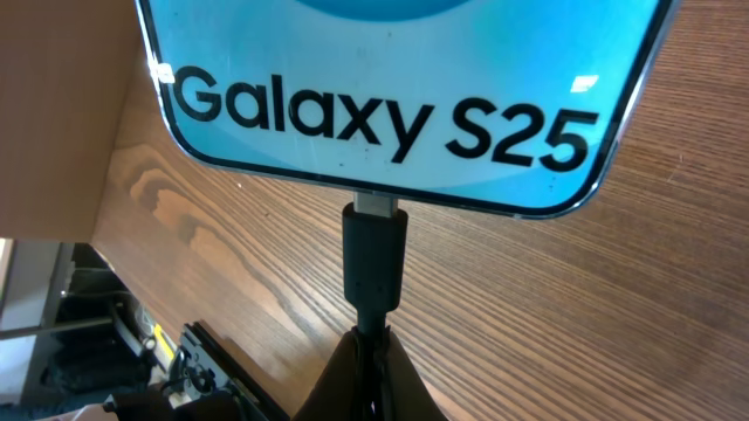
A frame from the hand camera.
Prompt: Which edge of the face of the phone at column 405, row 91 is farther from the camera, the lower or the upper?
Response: lower

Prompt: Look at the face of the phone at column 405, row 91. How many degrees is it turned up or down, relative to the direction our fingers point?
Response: 1 degree down

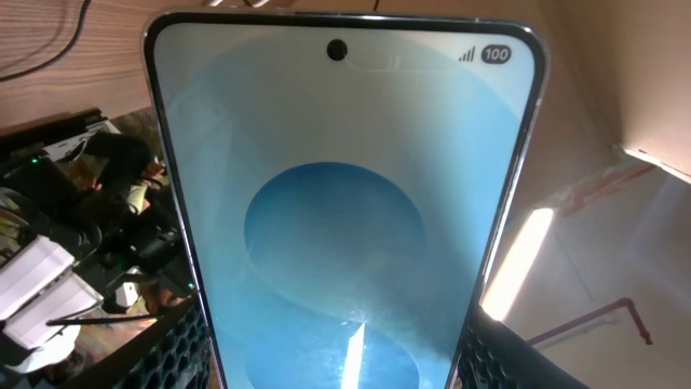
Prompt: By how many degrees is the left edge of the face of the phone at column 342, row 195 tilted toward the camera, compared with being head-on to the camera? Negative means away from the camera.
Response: -3

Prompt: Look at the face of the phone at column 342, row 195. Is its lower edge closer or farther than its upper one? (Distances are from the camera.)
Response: farther

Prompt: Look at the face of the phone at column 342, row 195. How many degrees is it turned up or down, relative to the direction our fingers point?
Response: 0 degrees

